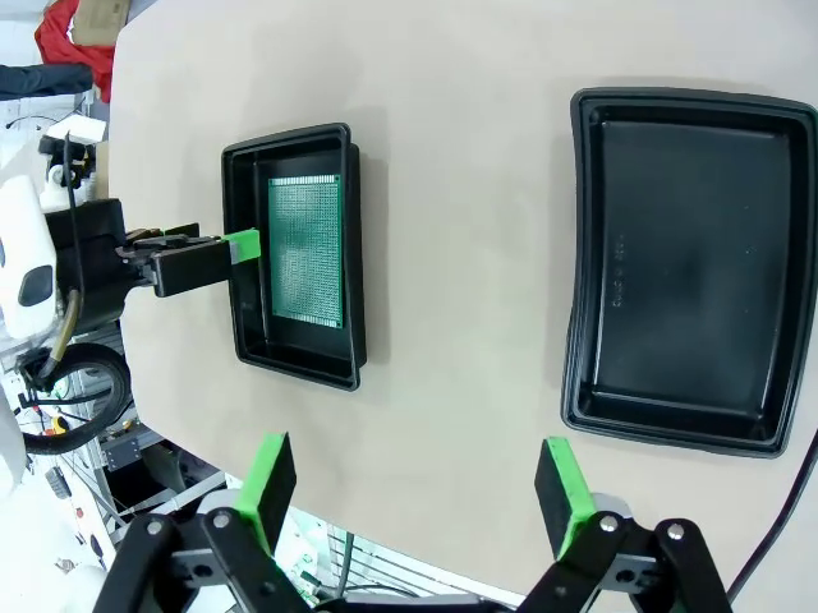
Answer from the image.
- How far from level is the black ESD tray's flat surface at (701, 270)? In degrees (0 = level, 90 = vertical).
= 0 degrees.
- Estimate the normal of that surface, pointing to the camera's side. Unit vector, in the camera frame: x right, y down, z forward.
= x=-0.50, y=0.19, z=-0.85
